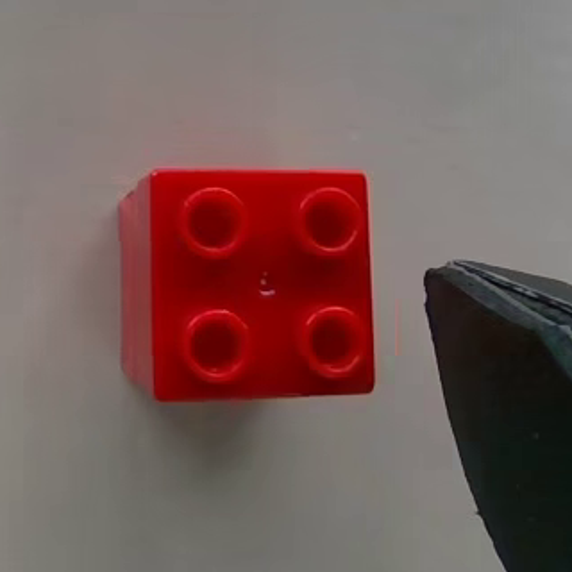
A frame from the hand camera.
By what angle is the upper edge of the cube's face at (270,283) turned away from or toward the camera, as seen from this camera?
Toward by 1 deg.
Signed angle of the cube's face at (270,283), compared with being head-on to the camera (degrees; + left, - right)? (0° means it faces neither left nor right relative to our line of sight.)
-18
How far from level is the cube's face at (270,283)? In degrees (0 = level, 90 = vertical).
2 deg.
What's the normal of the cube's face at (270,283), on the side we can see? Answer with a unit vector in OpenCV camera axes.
[0.32, 0.02, -0.95]
